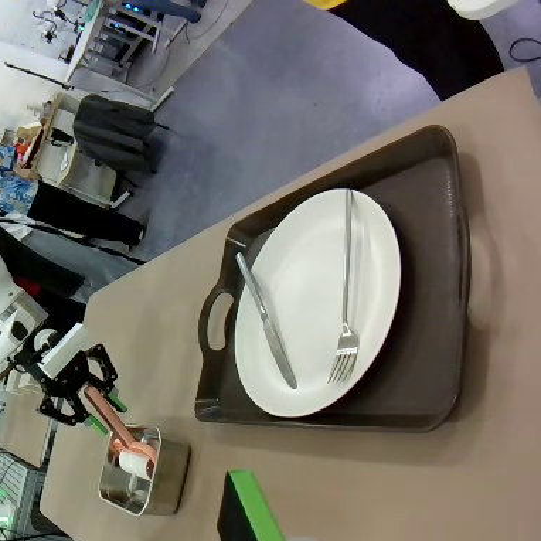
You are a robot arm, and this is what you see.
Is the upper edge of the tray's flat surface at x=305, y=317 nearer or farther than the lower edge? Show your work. Normal (right, down, forward): x=-0.70, y=-0.36, z=-0.62
Result: Farther.
